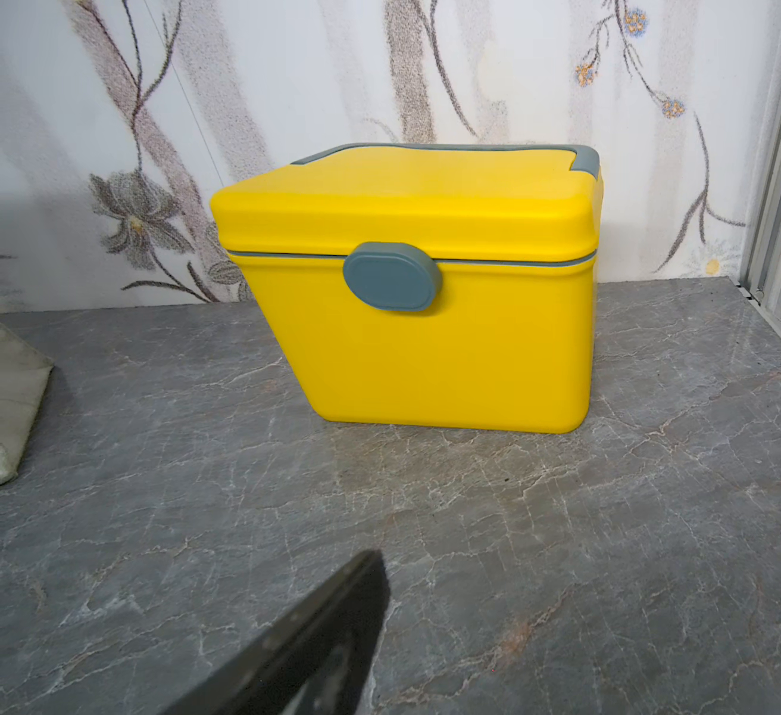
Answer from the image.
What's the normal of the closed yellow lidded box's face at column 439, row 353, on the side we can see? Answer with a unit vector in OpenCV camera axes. (-0.41, 0.61, -0.68)
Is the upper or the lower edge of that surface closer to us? Upper
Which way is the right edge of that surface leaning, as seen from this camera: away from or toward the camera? Toward
